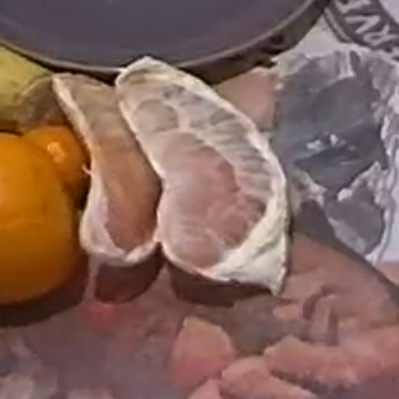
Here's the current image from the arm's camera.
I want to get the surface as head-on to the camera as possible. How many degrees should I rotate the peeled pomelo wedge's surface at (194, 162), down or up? turn it 43° down
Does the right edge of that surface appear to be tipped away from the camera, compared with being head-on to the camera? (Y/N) Y
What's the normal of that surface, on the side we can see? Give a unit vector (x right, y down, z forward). (0.19, -0.65, -0.74)
